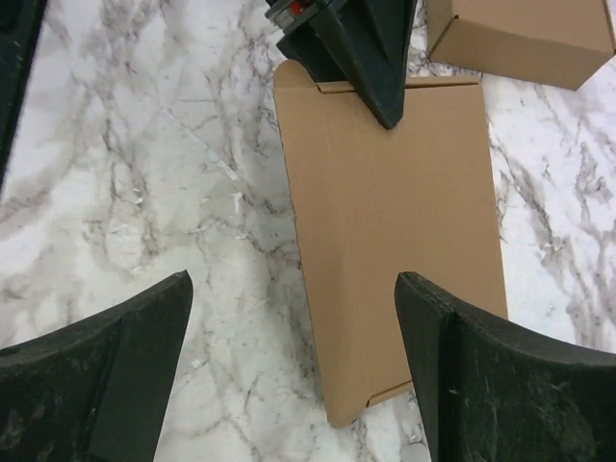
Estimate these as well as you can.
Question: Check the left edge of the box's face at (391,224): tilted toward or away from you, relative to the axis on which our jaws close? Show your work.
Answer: Normal (right, down, forward): [0.40, 0.03, -0.92]
Line between the fingertips: [1.00, -0.01, 0.01]
Result: Toward.

